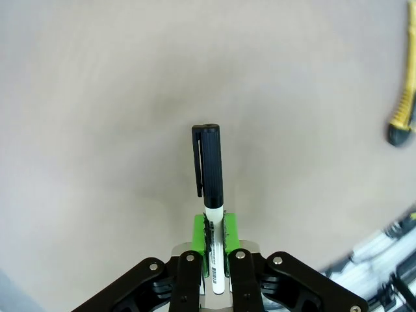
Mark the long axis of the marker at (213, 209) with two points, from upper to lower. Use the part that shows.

(205, 124) and (220, 294)

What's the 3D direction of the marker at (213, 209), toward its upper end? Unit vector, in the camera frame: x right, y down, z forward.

(-0.09, -0.97, -0.25)

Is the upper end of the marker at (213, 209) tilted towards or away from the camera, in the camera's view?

towards

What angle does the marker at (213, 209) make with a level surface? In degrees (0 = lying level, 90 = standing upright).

7°

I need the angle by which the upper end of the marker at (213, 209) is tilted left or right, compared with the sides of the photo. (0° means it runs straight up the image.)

5° left

